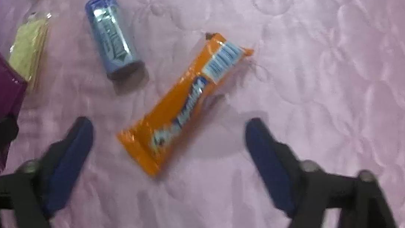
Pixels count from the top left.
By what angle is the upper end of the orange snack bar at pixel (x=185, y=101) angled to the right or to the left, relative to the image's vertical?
to the right by 38 deg
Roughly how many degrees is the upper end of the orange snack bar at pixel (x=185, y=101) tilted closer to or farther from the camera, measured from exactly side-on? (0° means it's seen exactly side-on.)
closer to the camera by 3 deg
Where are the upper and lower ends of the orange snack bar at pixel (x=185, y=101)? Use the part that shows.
(x=233, y=35) and (x=134, y=164)
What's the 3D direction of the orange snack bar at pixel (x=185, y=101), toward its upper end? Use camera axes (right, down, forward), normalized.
[0.61, -0.79, -0.04]
